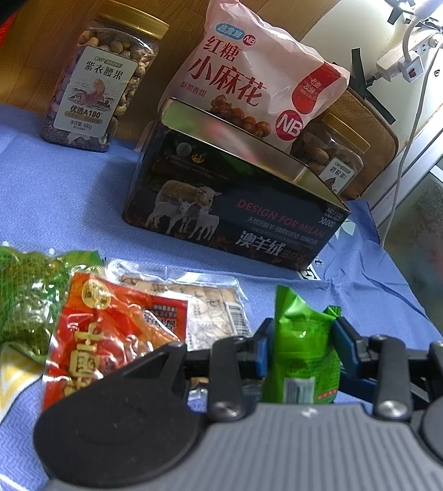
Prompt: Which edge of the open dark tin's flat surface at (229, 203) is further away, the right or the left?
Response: the right edge

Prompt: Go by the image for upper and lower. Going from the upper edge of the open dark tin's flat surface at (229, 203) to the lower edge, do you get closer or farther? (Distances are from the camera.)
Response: farther

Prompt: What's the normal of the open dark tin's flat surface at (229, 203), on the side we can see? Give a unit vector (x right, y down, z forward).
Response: (0.17, 0.62, -0.77)

